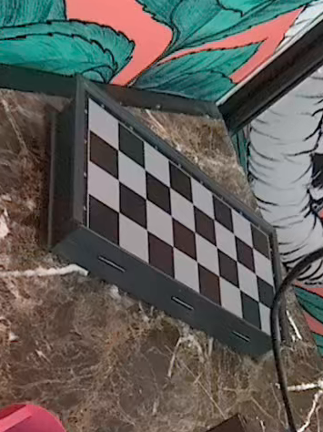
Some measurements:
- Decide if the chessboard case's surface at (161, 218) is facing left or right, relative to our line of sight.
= Right.
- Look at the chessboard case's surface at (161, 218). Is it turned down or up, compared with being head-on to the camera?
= Up.
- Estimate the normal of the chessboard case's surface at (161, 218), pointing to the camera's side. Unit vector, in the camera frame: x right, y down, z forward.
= [0.70, -0.46, -0.54]
